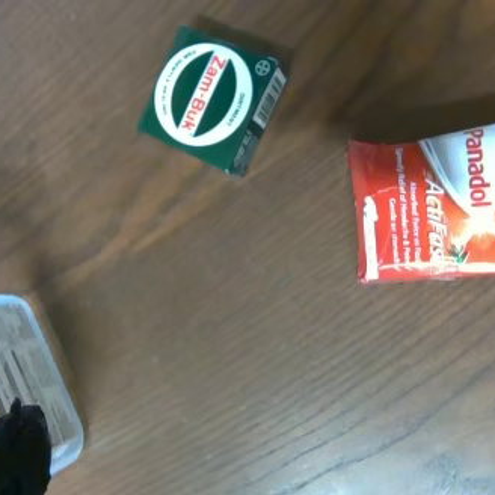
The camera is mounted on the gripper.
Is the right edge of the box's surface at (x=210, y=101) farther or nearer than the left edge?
nearer

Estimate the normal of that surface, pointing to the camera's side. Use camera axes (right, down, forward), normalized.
[-0.30, -0.06, -0.95]

